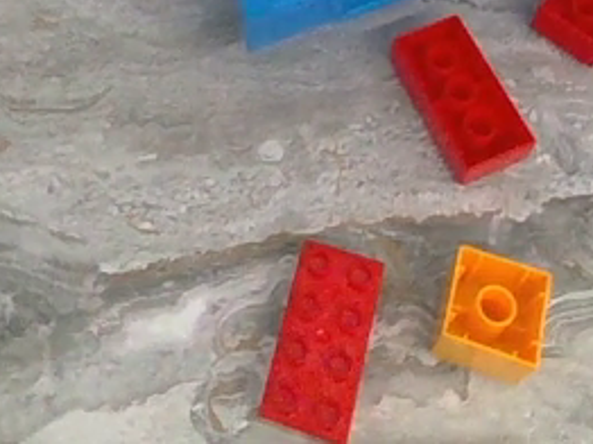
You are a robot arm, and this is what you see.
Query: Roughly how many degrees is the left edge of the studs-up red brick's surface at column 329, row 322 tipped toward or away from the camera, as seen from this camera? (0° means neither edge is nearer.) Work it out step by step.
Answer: Normal (right, down, forward): [0.06, -0.26, -0.96]
Result: Toward the camera by 6°.
